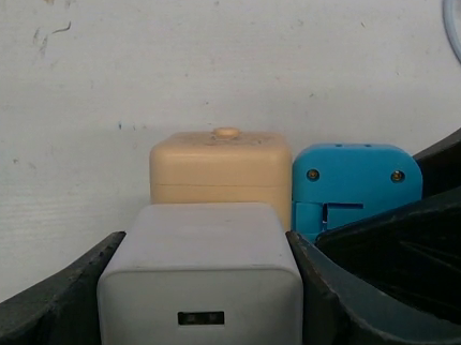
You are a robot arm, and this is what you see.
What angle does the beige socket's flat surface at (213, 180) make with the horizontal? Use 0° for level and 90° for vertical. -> 29°.
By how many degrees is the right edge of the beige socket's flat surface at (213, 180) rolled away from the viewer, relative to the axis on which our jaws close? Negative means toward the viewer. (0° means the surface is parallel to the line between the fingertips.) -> -4
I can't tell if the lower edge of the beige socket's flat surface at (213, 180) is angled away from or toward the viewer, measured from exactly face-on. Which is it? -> Away.
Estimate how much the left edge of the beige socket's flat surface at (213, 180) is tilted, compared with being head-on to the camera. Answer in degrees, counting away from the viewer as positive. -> 6
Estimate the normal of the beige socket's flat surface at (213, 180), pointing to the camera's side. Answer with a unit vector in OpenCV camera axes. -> x=-0.06, y=0.22, z=-0.97
